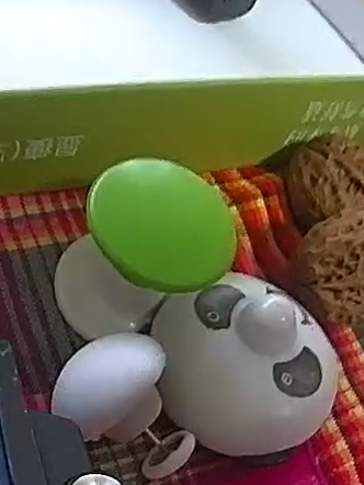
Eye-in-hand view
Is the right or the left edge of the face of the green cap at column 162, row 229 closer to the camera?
The left edge
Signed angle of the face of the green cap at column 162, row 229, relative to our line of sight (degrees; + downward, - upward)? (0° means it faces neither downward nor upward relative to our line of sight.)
-38
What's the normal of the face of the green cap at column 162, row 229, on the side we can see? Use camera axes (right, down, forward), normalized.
[0.37, -0.56, -0.74]
